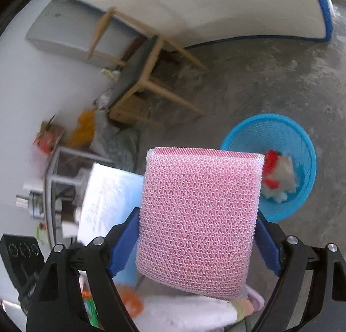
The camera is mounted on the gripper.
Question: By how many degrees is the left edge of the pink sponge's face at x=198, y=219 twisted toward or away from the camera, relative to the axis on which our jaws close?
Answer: away by 11°

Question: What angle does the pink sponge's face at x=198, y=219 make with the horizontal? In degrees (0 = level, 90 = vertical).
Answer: 33°

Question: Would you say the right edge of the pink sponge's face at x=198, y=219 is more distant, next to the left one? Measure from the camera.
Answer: no

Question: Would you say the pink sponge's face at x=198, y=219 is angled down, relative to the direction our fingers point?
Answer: no

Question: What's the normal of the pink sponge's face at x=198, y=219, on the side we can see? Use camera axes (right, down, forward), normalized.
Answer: x=-0.31, y=-0.20, z=-0.93

